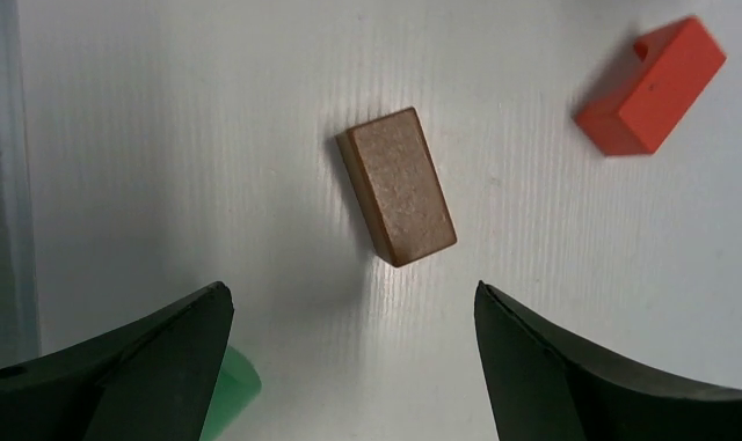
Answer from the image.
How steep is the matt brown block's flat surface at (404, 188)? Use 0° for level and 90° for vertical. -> 1 degree
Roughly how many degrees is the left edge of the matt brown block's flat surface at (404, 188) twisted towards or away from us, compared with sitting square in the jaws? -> towards by 13 degrees
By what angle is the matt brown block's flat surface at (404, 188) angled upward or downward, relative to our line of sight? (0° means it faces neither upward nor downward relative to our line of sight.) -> down by 1 degree
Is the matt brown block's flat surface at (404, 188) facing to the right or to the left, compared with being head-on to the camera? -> right
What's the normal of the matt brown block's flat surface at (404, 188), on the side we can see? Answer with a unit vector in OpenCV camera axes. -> [0.22, 0.08, -0.97]
